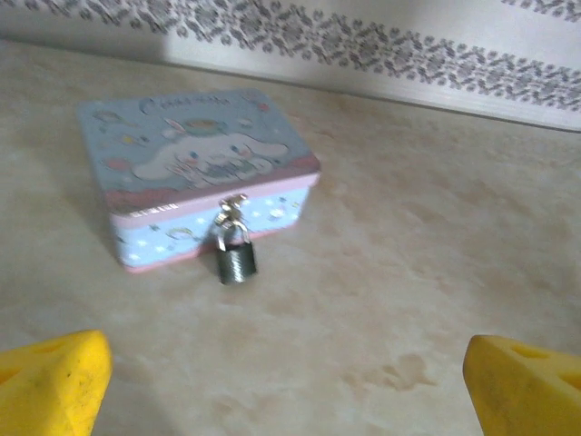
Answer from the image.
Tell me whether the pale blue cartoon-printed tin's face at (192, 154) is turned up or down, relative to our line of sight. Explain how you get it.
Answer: Normal (right, down, forward): [0.25, -0.63, -0.73]
Result: up
